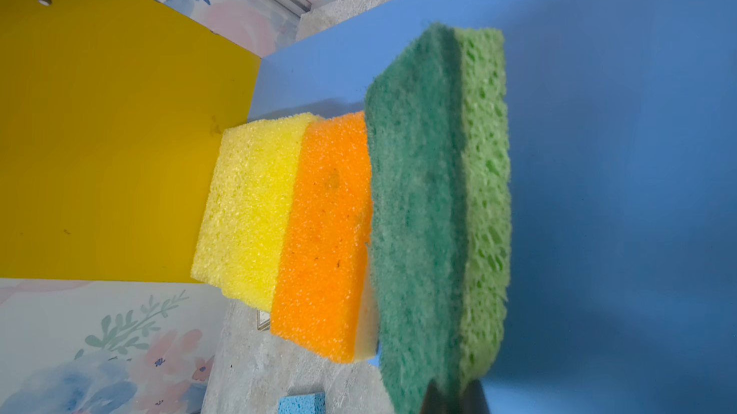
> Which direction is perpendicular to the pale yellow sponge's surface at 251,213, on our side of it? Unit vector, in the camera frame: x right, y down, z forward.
[-0.78, -0.19, -0.60]
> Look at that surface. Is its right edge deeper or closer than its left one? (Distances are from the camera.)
closer
